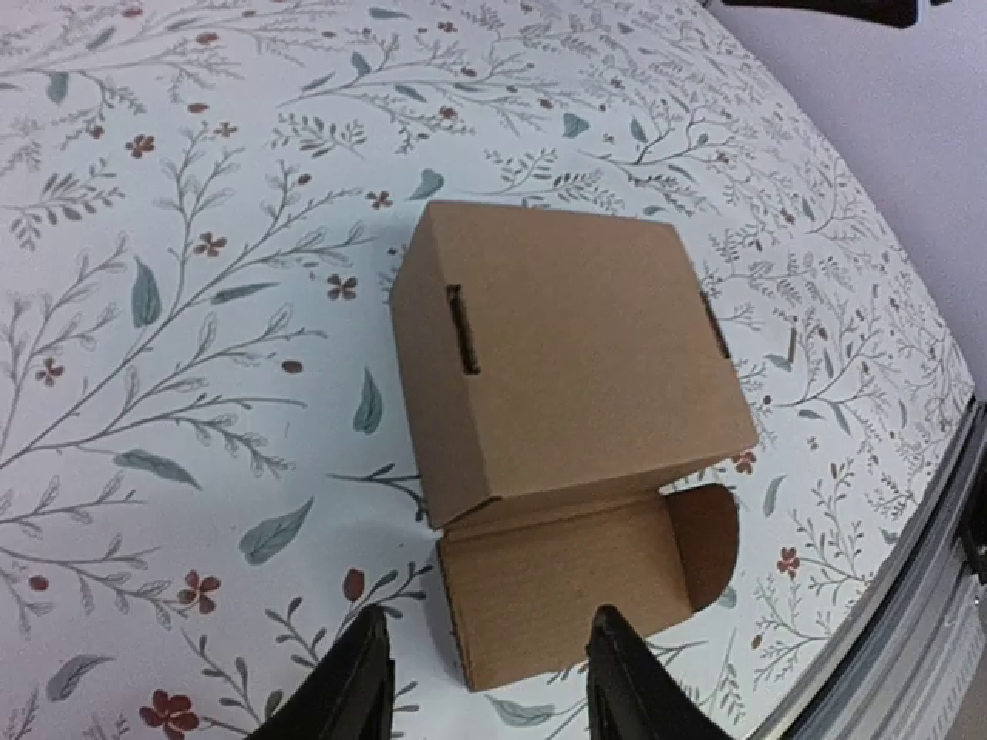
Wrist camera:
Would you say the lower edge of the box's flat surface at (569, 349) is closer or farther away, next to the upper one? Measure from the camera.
Closer
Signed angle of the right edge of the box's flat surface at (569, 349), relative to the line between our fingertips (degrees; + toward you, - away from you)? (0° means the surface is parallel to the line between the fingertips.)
-20
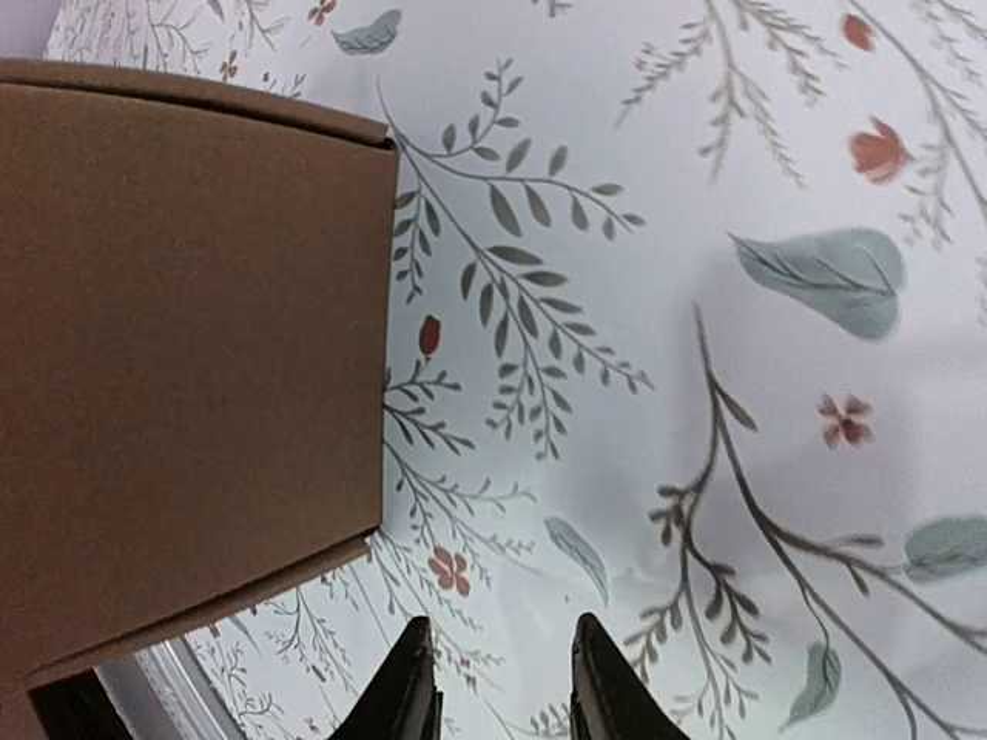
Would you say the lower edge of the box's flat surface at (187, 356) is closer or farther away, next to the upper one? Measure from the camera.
Farther away
